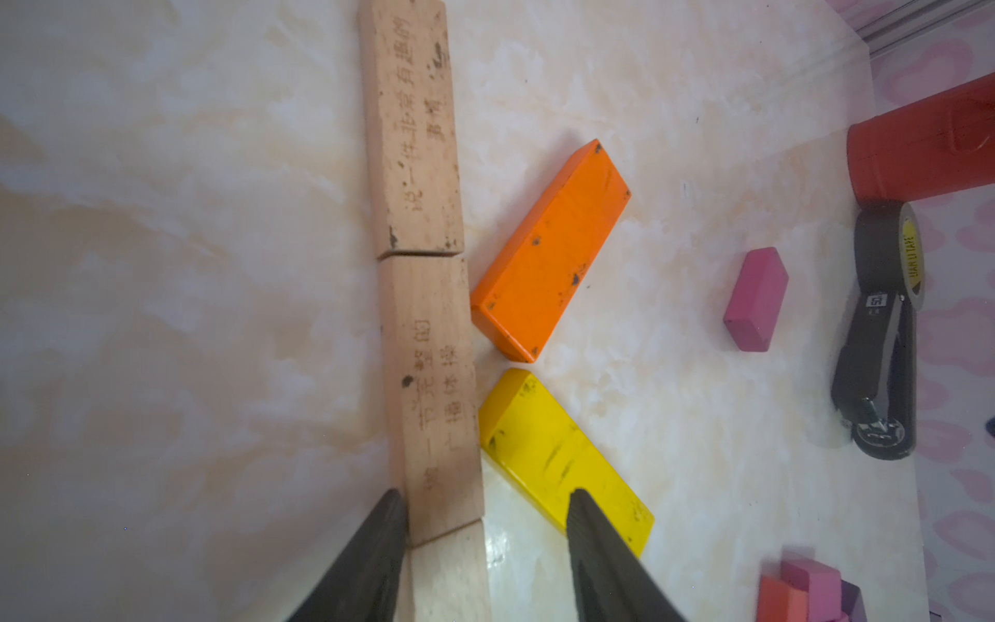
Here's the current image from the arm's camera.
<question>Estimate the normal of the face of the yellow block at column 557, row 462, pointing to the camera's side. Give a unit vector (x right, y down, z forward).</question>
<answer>[0.53, -0.06, -0.85]</answer>
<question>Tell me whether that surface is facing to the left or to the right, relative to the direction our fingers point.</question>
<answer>right</answer>
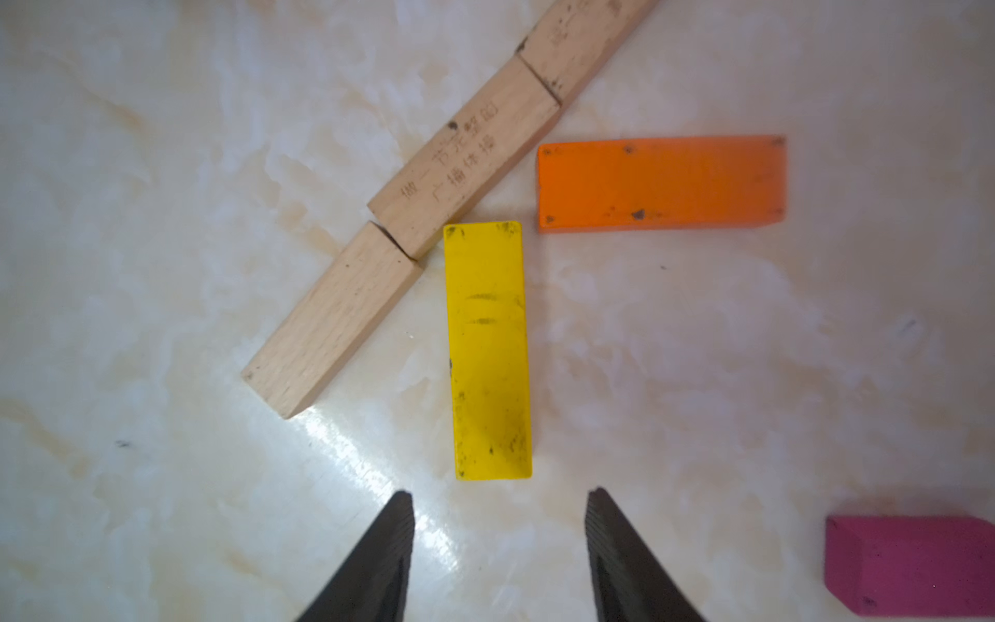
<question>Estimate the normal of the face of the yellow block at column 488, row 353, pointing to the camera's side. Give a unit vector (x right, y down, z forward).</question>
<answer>[-0.01, 0.03, -1.00]</answer>
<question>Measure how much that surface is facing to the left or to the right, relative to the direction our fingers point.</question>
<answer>left by 1 degree</answer>
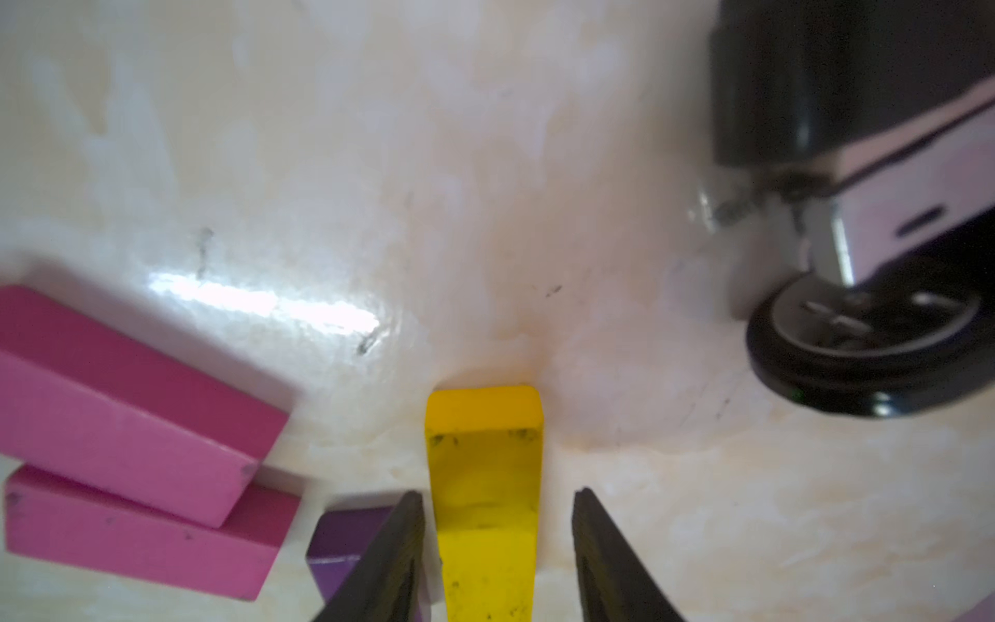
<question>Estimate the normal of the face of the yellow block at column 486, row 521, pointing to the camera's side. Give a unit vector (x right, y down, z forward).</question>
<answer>[0.09, 0.44, -0.89]</answer>
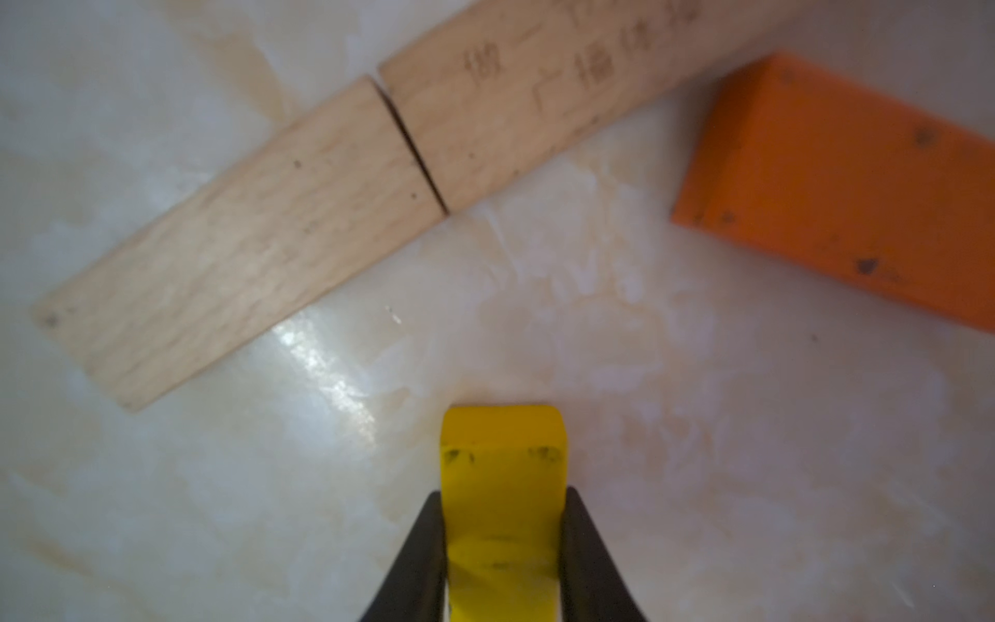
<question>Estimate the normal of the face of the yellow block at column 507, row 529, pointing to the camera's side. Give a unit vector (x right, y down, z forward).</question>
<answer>[0.03, 0.23, -0.97]</answer>
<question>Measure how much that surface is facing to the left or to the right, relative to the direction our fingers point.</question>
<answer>right by 1 degree</answer>
